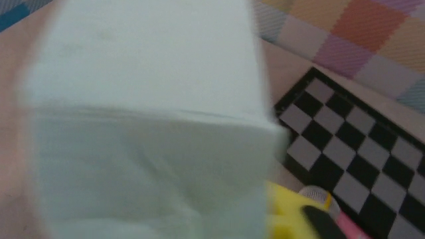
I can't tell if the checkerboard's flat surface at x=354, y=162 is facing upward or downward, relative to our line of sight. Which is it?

up

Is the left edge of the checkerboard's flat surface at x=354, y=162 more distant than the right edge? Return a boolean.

false

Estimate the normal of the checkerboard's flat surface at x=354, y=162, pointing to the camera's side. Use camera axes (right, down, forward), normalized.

x=0.11, y=-0.46, z=-0.88

